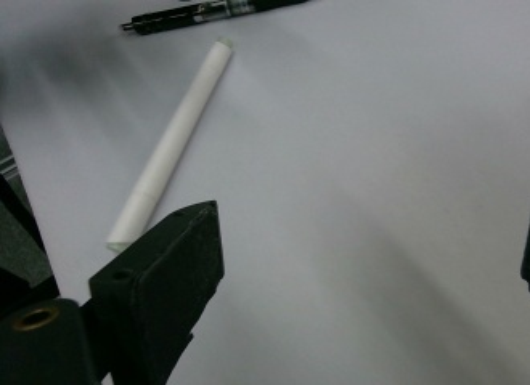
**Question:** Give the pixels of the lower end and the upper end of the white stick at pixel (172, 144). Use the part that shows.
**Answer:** (114, 252) and (227, 42)

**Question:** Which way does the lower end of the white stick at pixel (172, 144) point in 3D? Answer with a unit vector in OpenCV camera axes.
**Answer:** (-0.32, 0.88, -0.36)

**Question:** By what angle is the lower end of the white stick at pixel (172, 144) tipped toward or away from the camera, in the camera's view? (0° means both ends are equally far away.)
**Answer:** 25° toward

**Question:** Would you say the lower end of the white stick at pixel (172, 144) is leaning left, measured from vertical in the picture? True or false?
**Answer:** true

